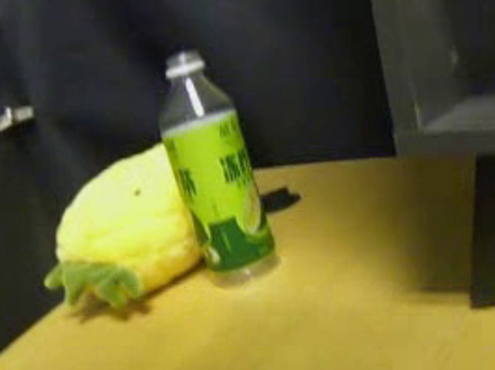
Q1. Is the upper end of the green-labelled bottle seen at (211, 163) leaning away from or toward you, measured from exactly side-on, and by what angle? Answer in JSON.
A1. {"direction": "toward", "degrees": 1}

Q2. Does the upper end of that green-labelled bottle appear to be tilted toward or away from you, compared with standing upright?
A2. Away.

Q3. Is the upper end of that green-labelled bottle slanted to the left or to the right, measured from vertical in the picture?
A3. Left.

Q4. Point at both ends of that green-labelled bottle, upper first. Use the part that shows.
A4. (182, 50) and (250, 274)

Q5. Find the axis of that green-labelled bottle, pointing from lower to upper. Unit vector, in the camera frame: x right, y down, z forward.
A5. (-0.30, -0.95, -0.07)

